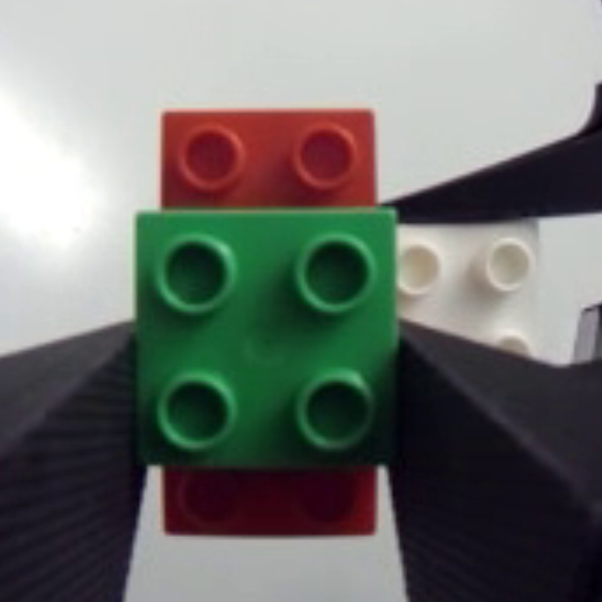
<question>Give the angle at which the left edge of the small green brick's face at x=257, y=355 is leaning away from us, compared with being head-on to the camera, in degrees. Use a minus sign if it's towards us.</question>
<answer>0</answer>
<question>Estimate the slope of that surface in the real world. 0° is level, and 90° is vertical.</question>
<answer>37°.</answer>
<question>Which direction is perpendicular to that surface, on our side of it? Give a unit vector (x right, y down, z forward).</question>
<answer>x=0.06, y=-0.04, z=-1.00</answer>
